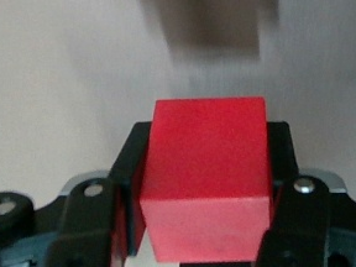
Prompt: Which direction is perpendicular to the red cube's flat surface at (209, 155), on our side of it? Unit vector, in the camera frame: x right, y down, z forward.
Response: [-0.09, -0.59, -0.80]

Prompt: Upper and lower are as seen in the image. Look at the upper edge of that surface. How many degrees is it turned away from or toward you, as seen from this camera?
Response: away by 34 degrees

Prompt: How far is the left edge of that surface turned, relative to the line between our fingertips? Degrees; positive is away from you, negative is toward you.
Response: 0

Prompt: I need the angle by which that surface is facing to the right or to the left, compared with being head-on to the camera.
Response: left by 3 degrees

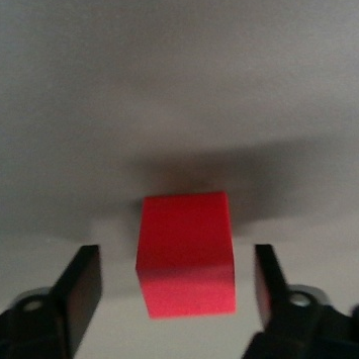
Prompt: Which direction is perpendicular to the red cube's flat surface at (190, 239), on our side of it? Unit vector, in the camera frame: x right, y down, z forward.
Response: [-0.11, -0.62, -0.77]

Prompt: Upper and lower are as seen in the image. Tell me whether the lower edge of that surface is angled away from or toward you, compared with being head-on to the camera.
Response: toward

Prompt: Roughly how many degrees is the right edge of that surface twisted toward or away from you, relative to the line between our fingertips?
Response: toward by 4 degrees

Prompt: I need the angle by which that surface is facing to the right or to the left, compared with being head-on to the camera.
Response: left by 6 degrees

